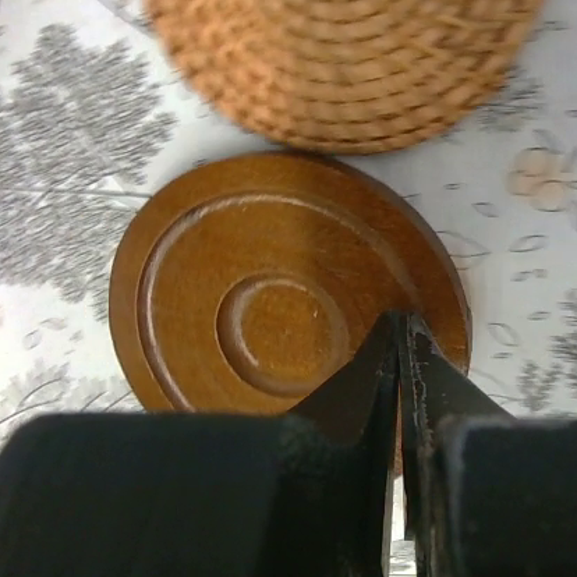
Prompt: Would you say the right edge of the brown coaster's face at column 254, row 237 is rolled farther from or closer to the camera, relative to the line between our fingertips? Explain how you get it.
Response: Normal (right, down, forward): [-0.35, 0.31, -0.88]
Line between the fingertips: [0.98, 0.00, -0.21]
Result: Closer.

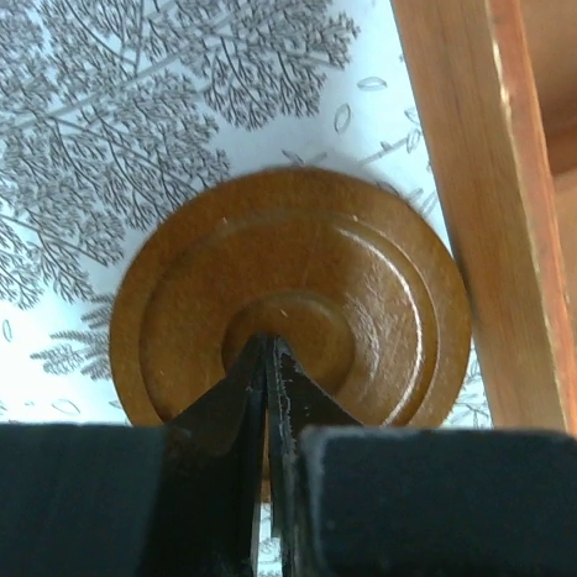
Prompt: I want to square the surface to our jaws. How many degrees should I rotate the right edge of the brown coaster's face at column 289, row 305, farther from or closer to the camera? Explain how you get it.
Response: Normal (right, down, forward): [0.03, 0.28, -0.96]
Line between the fingertips: [1.00, 0.00, 0.03]
Result: 0°.

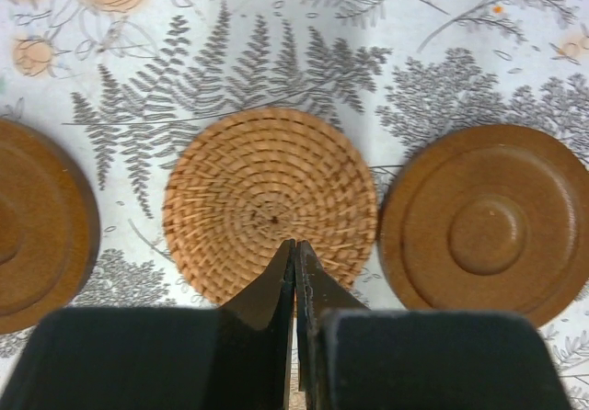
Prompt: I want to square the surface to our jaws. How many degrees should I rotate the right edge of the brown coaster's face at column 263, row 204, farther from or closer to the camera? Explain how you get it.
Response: Normal (right, down, forward): [-0.01, 0.12, -0.99]
Line between the fingertips: [1.00, 0.00, -0.02]
Result: Turn it 1° closer to the camera.

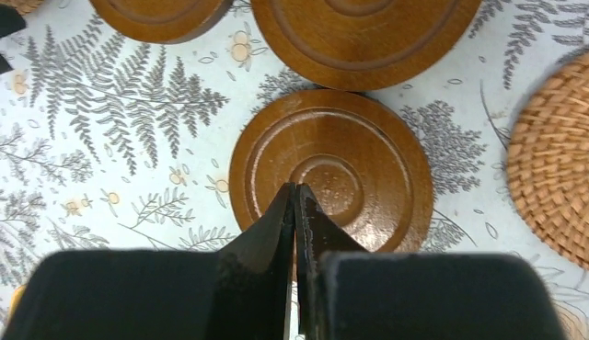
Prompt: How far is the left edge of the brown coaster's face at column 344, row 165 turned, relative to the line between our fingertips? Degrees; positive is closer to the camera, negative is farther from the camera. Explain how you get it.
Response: Normal (right, down, forward): [-0.34, 0.28, -0.90]
Line between the fingertips: [1.00, 0.00, -0.02]
Result: -19

